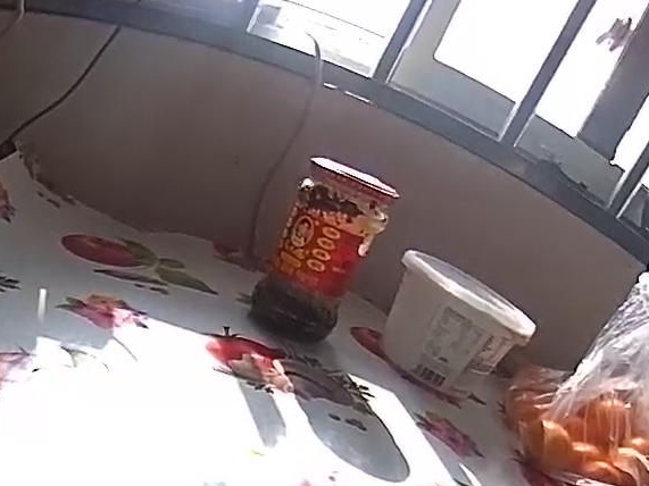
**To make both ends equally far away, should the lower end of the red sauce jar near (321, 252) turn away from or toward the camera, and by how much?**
Turn it toward the camera by 12 degrees

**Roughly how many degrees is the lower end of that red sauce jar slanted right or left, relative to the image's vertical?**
Left by 23 degrees

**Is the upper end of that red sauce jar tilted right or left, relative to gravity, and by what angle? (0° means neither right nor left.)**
Left by 2 degrees

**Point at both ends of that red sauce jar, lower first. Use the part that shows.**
(285, 337) and (356, 169)

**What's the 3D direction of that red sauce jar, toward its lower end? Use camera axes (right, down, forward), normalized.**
(-0.38, 0.91, 0.19)

